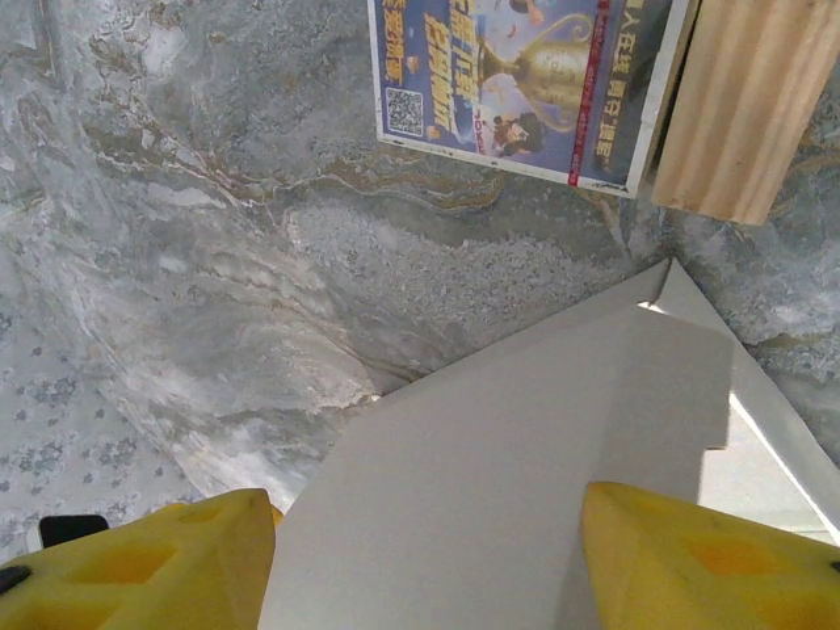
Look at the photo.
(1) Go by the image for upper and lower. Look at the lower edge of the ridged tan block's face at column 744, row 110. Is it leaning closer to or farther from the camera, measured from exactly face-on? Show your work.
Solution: Normal (right, down, forward): x=-0.48, y=0.59, z=-0.65
Result: farther from the camera
